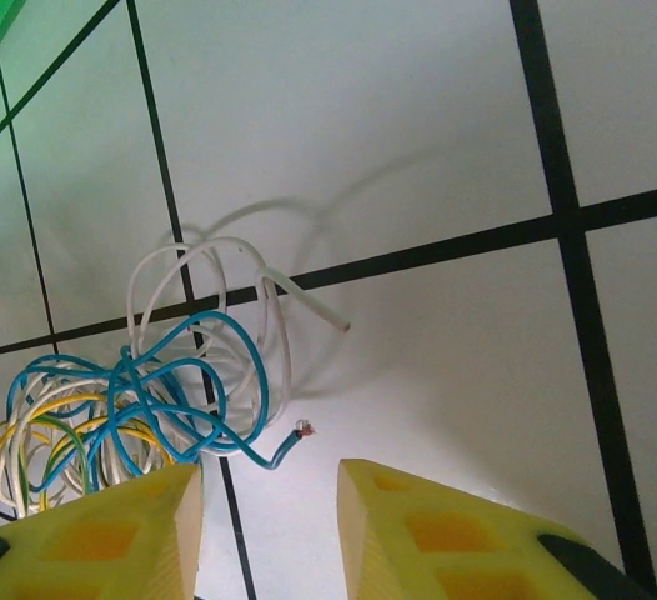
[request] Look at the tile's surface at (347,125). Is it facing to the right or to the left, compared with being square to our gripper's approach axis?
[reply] To the left
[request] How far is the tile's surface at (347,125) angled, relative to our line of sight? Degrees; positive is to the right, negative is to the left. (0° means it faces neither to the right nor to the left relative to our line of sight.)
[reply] -33
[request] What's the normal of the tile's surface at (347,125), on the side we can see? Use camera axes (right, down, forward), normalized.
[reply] [-0.57, 0.13, -0.81]
